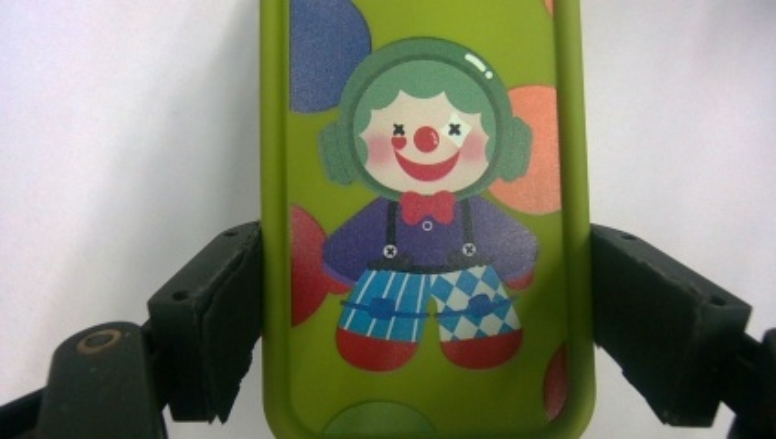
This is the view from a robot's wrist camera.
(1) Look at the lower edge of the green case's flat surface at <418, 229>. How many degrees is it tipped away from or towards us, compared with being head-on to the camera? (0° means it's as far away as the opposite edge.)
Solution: 0°
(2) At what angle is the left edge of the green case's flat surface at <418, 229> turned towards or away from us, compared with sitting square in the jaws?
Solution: Towards by 1°
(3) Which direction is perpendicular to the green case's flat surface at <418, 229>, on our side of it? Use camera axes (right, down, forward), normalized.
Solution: x=0.02, y=-0.03, z=-1.00
